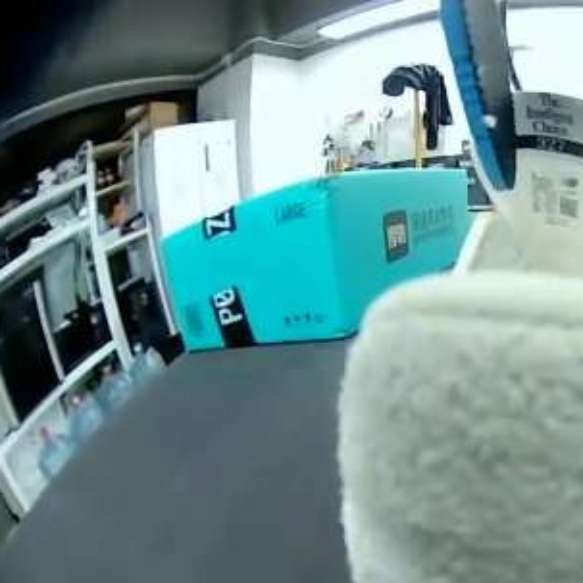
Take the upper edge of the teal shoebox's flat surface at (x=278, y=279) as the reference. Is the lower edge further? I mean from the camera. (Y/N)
Y
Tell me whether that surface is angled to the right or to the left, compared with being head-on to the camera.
left
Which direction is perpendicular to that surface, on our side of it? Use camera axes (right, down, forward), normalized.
[-0.60, 0.32, -0.73]
